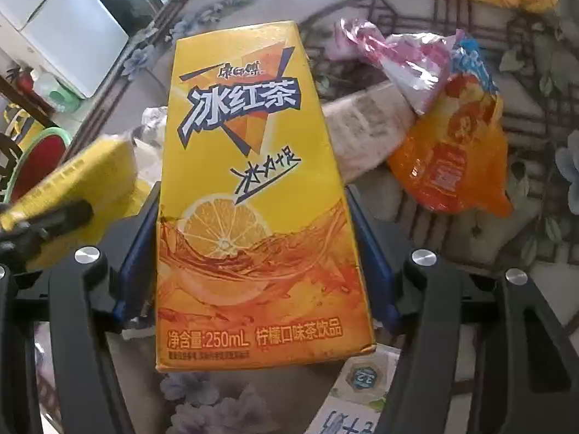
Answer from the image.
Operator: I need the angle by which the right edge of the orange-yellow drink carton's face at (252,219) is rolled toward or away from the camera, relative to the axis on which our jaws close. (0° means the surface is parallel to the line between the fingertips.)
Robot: Toward the camera by 6 degrees.
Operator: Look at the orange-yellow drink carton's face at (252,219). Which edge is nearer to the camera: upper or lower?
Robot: The lower edge.
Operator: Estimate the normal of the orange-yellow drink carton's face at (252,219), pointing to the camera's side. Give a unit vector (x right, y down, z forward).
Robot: (-0.01, -0.34, -0.94)
